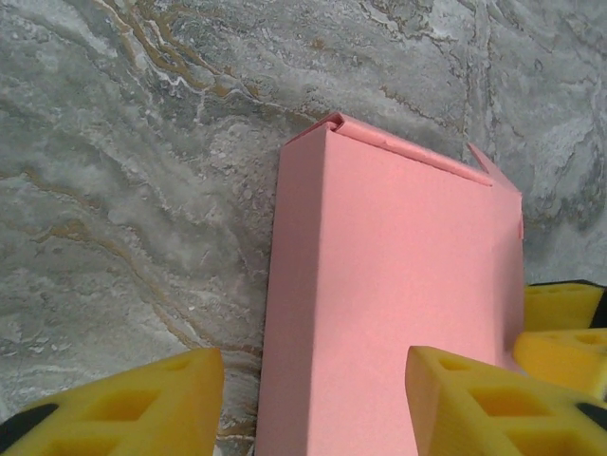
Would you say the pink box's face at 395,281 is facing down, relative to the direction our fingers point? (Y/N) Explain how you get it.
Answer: Normal (right, down, forward): x=0.56, y=-0.07, z=-0.83
Fingers: x=0.02, y=-0.43, z=0.90
Result: N
